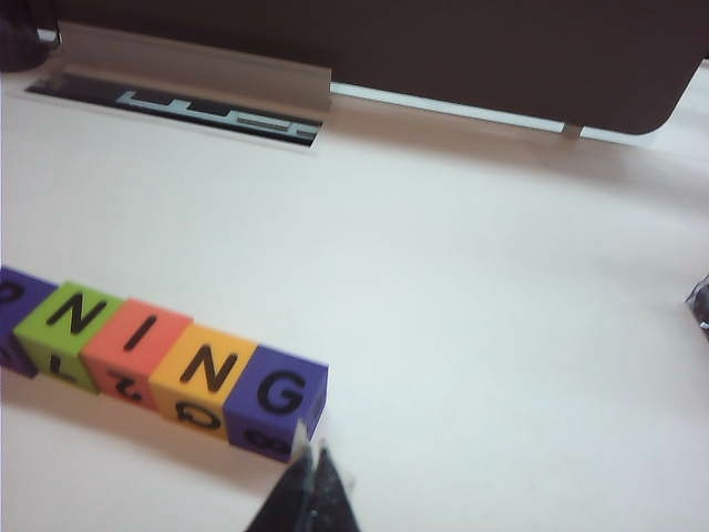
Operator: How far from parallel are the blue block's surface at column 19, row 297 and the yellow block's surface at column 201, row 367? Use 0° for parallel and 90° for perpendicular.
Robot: 1°
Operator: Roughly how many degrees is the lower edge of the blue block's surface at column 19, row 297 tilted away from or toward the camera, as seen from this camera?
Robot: 45° toward
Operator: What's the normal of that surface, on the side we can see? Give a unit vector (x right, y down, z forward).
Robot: [0.10, -0.71, -0.70]
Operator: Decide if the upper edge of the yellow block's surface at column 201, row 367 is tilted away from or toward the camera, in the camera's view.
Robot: Away
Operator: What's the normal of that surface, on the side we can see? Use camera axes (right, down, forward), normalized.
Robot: [0.08, -0.72, -0.69]
